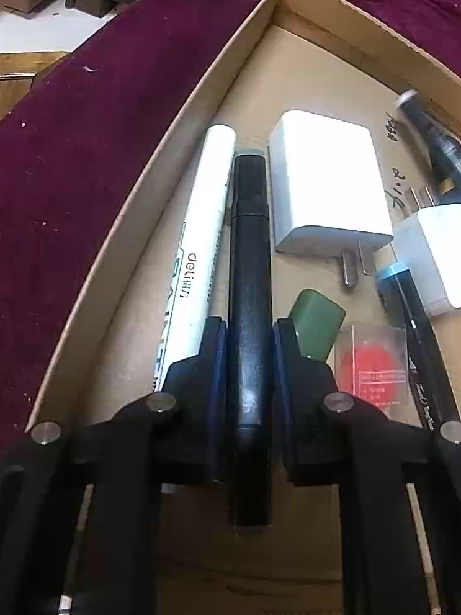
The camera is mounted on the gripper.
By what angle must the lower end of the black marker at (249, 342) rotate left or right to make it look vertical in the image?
0°

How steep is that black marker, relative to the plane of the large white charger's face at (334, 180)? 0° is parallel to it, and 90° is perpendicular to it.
10°

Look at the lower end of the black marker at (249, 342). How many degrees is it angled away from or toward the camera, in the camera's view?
23° toward

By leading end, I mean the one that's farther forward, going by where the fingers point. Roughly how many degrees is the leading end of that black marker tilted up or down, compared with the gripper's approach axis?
39° up

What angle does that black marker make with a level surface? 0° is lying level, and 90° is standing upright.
11°

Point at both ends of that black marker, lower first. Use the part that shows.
(248, 526) and (250, 154)

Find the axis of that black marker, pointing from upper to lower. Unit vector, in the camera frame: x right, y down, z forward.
[-0.03, 0.92, -0.40]

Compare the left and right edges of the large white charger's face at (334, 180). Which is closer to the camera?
left

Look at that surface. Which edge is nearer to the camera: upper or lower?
lower

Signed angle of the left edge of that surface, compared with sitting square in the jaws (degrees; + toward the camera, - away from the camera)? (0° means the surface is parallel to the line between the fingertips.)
18

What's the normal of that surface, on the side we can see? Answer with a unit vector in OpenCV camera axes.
[0.28, -0.21, -0.94]

